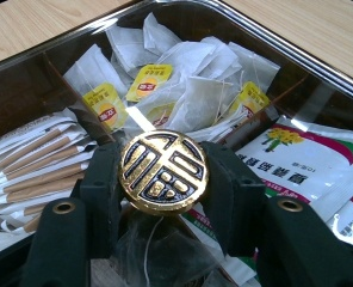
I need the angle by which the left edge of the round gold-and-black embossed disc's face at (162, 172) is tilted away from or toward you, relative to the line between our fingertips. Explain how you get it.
Normal (right, down, forward): [0.02, -0.58, -0.82]
Line between the fingertips: [0.99, 0.01, 0.15]
Result: 6° away from me
